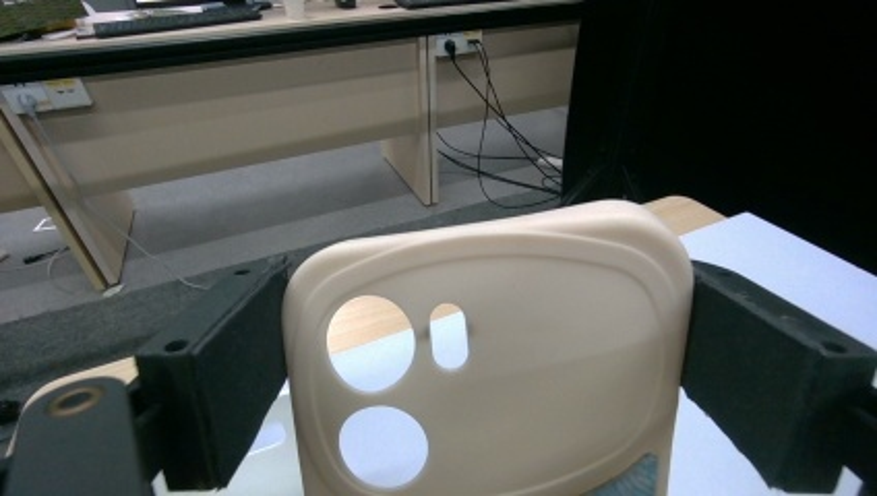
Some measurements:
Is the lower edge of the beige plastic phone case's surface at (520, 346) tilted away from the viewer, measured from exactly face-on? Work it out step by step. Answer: Normal (right, down, forward): (0.00, 0.18, -0.98)
Result: yes
